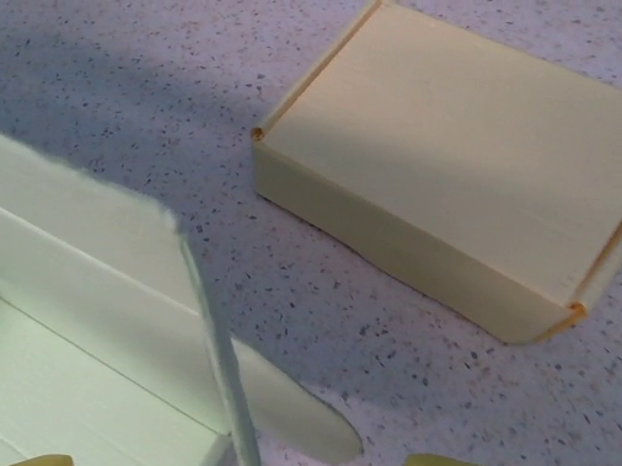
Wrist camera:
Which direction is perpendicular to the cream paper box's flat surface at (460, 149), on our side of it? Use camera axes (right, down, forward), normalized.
(-0.02, -0.48, -0.88)

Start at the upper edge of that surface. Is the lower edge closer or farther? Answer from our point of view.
Closer.

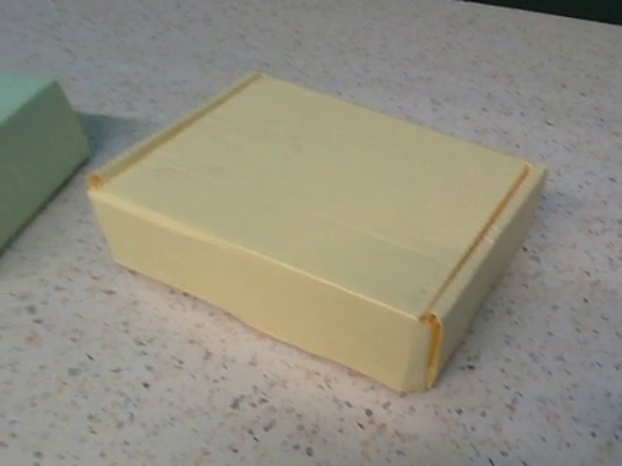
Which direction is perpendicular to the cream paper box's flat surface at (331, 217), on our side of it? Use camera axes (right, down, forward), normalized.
(-0.12, -0.73, -0.67)

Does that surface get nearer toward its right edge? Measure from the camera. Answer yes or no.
Yes.

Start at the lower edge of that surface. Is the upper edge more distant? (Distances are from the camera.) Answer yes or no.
Yes.

